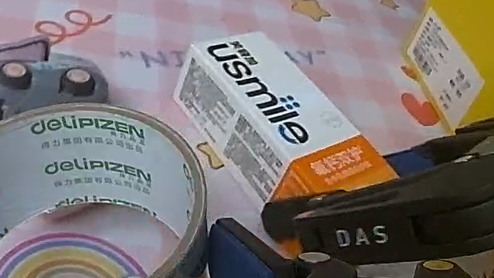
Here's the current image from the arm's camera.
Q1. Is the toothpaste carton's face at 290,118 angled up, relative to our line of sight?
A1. yes

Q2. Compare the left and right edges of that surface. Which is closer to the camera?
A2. the left edge

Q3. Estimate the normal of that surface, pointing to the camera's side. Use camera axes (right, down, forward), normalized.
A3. x=0.27, y=-0.69, z=-0.67

